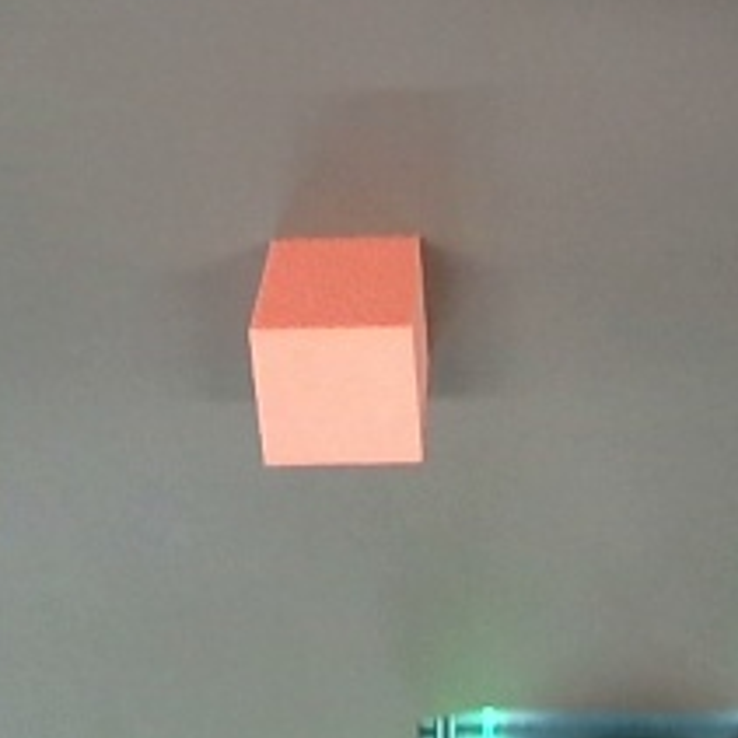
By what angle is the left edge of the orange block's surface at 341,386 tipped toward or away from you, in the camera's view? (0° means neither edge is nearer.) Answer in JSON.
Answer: {"direction": "away", "degrees": 5}
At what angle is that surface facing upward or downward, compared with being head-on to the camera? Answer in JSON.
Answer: {"direction": "down", "degrees": 39}
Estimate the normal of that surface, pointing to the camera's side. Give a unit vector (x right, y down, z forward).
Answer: (-0.05, 0.62, -0.78)
